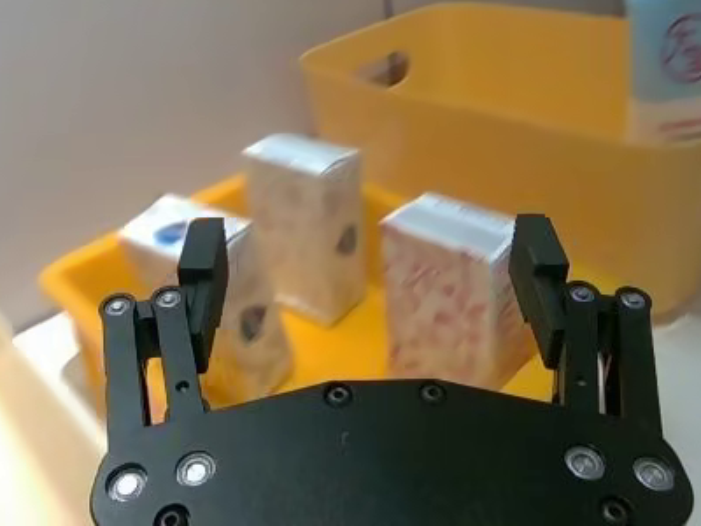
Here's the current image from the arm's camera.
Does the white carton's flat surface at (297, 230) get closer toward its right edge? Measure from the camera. Yes.
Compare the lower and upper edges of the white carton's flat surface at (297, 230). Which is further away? Lower.
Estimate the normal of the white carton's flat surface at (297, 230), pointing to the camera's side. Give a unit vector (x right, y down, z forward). (-0.60, 0.45, -0.66)
